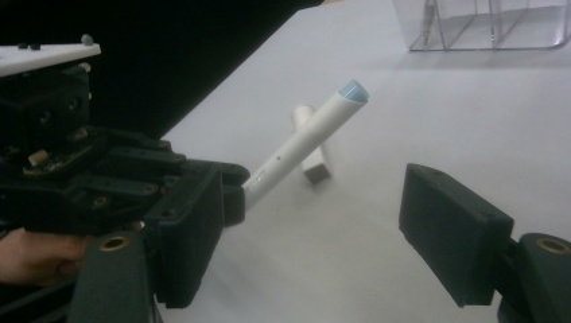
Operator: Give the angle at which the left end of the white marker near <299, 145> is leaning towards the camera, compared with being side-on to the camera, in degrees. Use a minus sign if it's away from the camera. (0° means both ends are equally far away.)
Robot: -20
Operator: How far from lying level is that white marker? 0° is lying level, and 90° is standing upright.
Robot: 18°
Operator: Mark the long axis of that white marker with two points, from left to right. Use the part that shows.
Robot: <240, 202> and <360, 86>
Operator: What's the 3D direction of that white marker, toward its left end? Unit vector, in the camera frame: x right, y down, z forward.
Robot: (-0.66, 0.64, 0.38)
